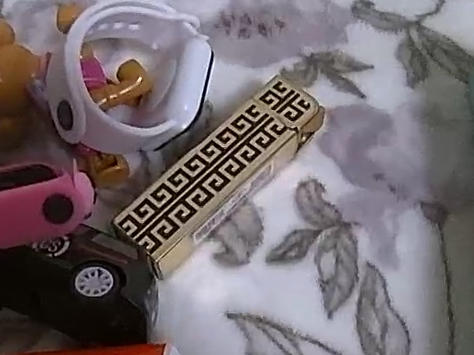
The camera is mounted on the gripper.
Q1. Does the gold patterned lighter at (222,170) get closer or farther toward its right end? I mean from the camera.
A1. farther

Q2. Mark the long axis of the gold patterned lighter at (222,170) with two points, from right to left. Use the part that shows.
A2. (309,94) and (134,249)

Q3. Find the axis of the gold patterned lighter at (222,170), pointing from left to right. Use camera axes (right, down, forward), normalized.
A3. (0.68, -0.62, 0.38)

